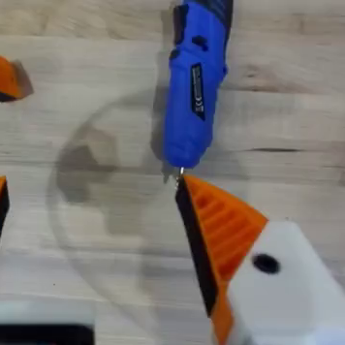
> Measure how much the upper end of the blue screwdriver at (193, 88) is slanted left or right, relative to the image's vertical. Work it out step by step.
Ends: upper (205, 0); lower (182, 168)
Result: 8 deg right
